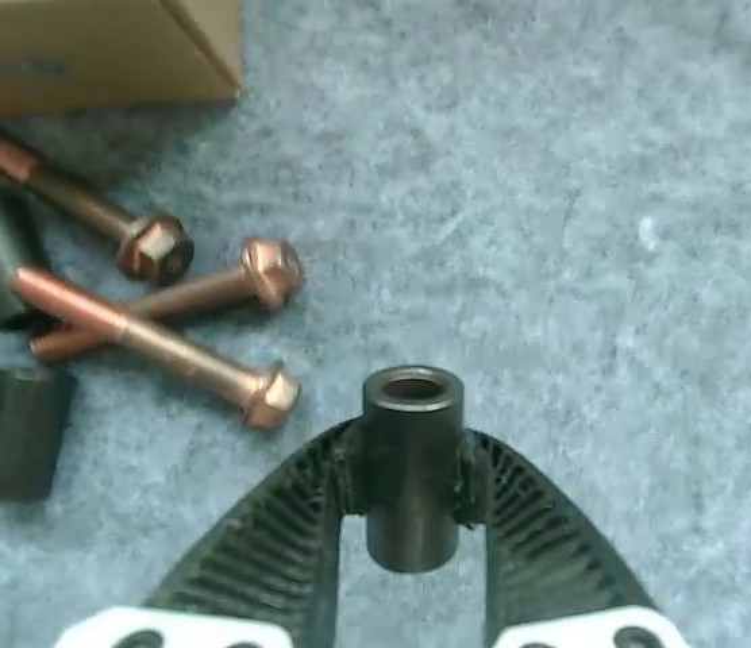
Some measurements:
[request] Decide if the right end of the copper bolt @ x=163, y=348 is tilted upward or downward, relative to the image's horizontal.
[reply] down
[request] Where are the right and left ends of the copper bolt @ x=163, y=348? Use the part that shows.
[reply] x=291, y=409 and x=14, y=276
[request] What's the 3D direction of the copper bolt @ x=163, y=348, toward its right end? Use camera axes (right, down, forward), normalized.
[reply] [0.89, 0.45, -0.05]
